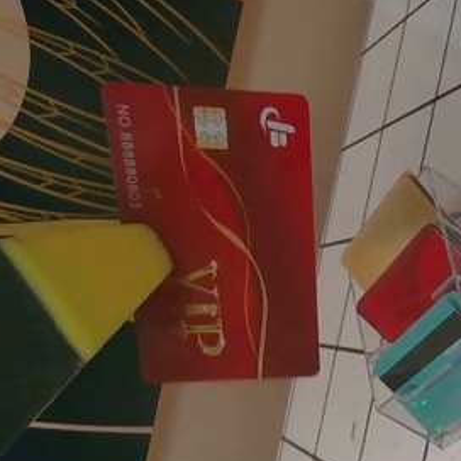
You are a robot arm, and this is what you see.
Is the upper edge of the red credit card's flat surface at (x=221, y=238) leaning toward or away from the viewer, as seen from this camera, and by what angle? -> toward by 7°
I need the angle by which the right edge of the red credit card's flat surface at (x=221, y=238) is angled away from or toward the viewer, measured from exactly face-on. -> toward by 5°
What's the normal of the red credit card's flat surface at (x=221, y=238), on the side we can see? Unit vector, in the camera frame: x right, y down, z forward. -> x=-0.07, y=0.11, z=-0.99
